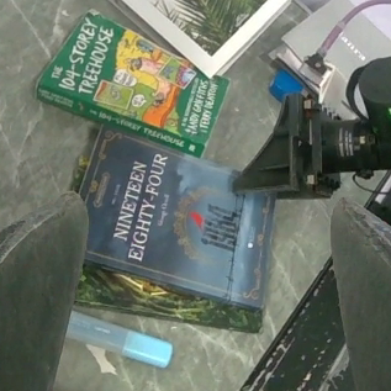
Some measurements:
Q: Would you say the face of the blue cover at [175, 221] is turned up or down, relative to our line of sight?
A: Up.
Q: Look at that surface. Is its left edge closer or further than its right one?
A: Closer.
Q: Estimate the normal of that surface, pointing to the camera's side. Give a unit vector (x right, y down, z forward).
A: x=0.34, y=-0.37, z=-0.86
